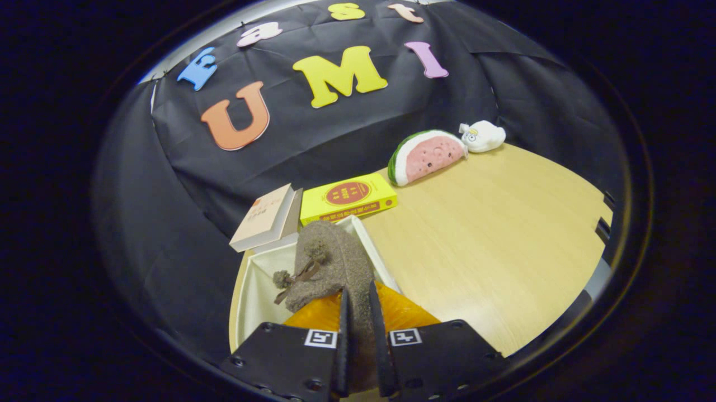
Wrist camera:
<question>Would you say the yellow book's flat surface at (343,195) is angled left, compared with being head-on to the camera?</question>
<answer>yes</answer>
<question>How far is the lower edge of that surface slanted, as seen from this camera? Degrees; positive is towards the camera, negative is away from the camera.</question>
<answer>57</answer>
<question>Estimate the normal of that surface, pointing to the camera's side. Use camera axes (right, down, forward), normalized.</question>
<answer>(-0.15, -0.80, -0.58)</answer>
